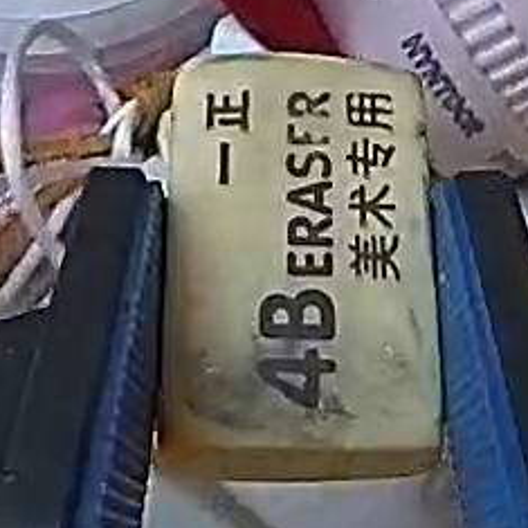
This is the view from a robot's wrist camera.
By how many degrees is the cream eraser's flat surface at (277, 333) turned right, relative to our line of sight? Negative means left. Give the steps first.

Normal (right, down, forward): x=-0.11, y=-0.35, z=-0.93
Result: -6

